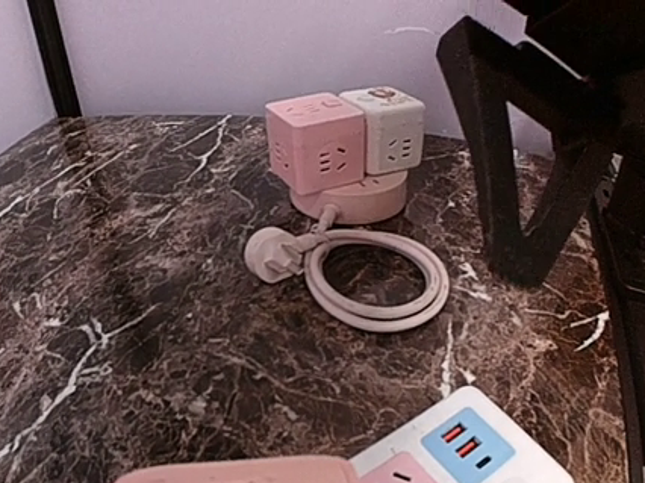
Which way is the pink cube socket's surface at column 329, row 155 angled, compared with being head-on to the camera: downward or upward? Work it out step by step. Normal (right, down, forward): [0.43, 0.49, -0.75]
Result: Downward
